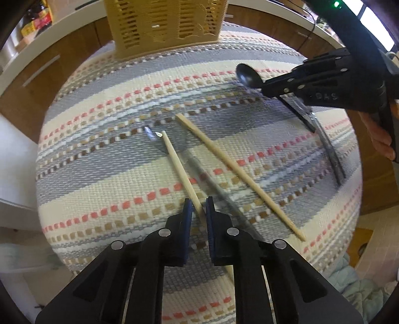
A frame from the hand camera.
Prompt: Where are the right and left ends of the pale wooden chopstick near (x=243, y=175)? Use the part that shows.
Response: (x=305, y=240) and (x=176, y=114)

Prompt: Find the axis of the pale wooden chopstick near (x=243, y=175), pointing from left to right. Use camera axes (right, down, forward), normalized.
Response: [0.71, 0.69, -0.16]

